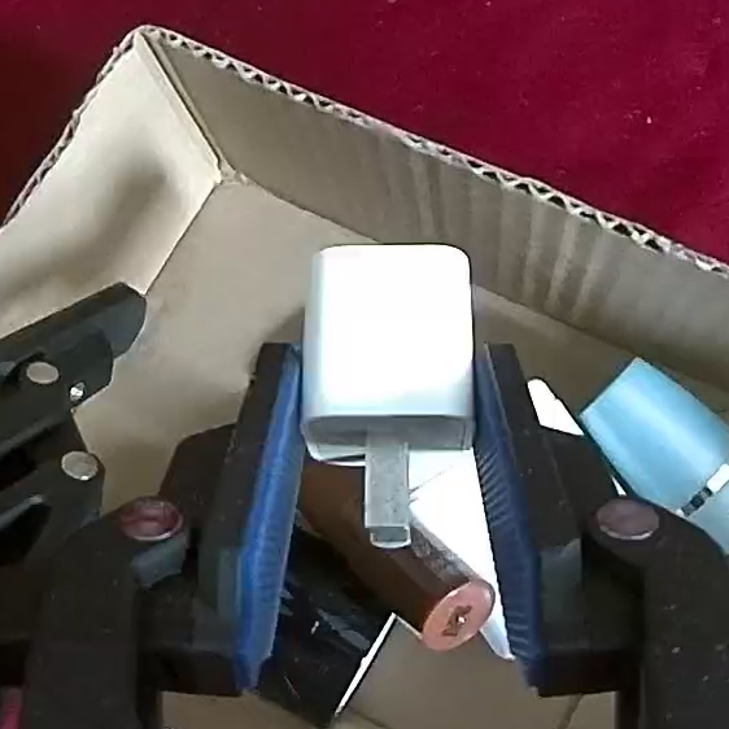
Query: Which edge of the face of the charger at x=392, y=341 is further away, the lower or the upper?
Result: the upper edge
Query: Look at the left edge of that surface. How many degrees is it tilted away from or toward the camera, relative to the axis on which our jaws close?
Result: away from the camera by 2°
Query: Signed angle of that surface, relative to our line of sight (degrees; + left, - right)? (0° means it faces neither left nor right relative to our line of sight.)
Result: 2
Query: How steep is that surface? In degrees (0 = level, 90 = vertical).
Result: 10°
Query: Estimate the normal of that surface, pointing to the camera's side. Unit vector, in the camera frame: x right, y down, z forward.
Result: x=-0.06, y=-0.38, z=-0.92
